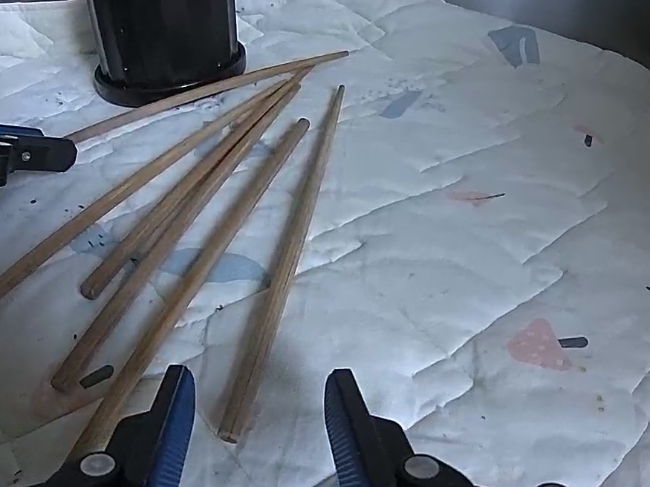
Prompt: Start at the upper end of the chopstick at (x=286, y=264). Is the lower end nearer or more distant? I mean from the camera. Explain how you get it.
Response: Ends: lower (x=226, y=441); upper (x=342, y=85)
Axis, upper to lower (right, down, forward): x=-0.17, y=0.68, z=-0.71
Result: Nearer.

